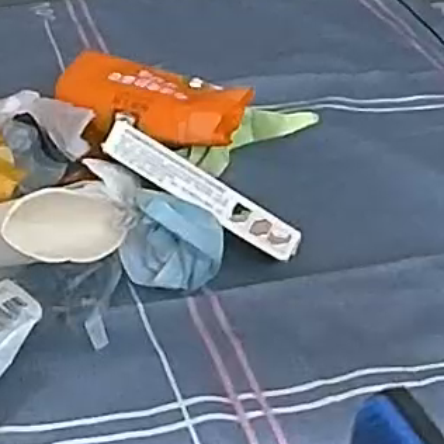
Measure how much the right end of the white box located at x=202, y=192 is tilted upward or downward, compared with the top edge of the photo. 33 degrees down
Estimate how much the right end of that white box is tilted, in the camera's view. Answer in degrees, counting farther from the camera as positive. 5
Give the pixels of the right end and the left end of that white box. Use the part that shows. x=296, y=253 and x=106, y=132
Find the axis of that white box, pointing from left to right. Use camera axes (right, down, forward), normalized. x=0.84, y=0.53, z=0.13
